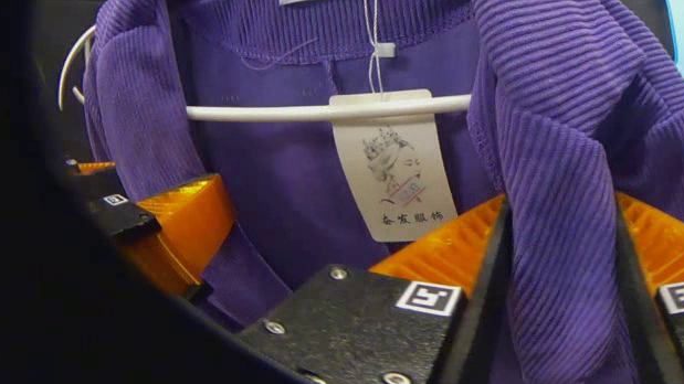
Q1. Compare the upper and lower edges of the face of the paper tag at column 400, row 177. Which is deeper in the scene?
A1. The lower edge.

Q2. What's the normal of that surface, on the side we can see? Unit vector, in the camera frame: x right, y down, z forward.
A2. (-0.28, 0.46, -0.85)

